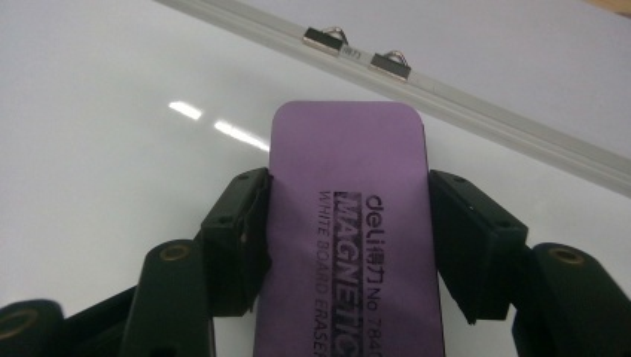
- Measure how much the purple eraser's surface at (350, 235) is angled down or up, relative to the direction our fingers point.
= 35° up
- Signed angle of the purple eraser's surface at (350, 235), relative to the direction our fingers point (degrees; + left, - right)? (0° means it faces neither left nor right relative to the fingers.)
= 3
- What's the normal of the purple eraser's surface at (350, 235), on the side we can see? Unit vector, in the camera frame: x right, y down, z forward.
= [-0.04, -0.29, -0.96]
